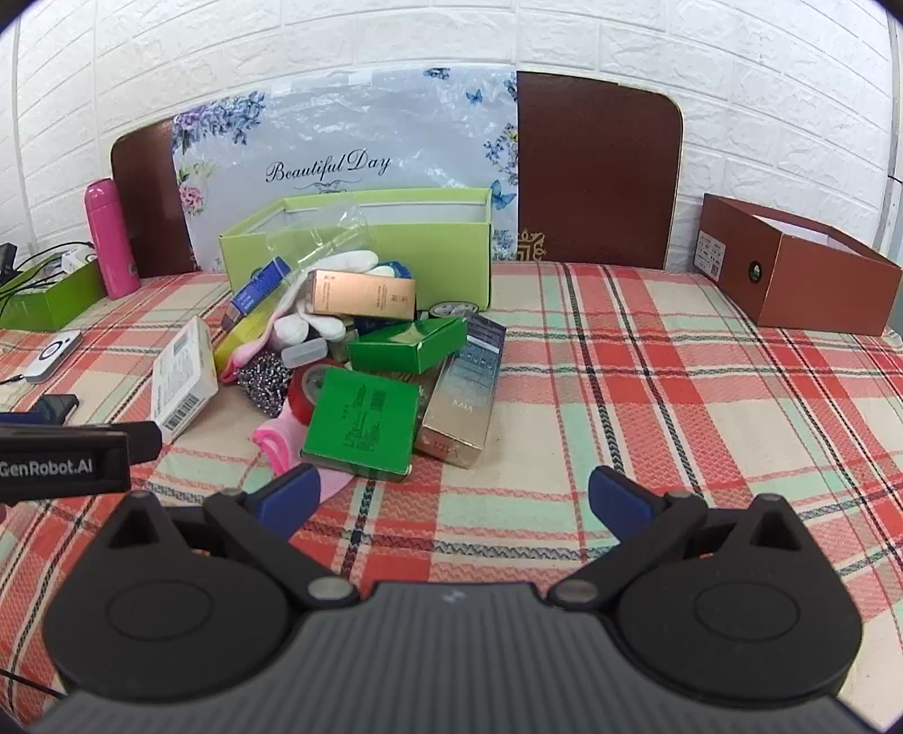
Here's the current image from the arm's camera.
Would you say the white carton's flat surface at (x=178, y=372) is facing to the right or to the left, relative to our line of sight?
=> to the left
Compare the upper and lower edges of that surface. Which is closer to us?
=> the lower edge
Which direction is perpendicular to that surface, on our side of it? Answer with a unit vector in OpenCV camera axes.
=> x=-0.40, y=-0.55, z=-0.73
